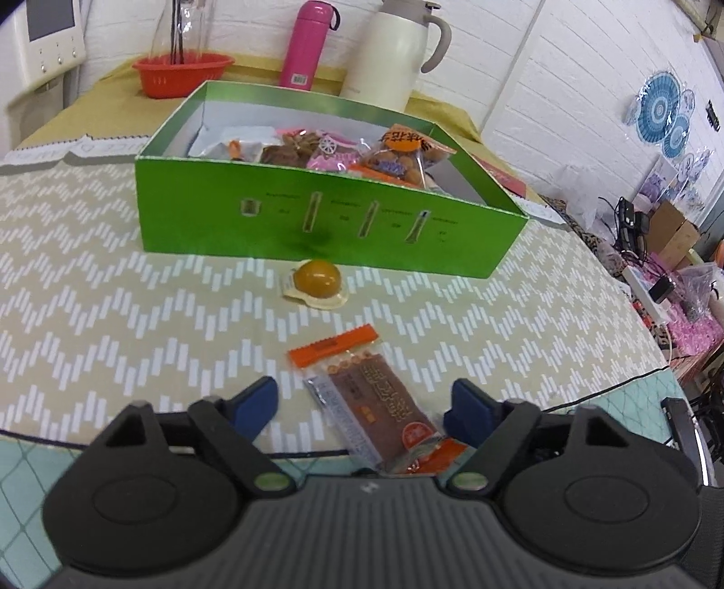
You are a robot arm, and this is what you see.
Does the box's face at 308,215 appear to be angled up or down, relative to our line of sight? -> down
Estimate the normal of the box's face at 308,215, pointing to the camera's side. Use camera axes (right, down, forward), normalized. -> x=0.19, y=0.75, z=-0.63
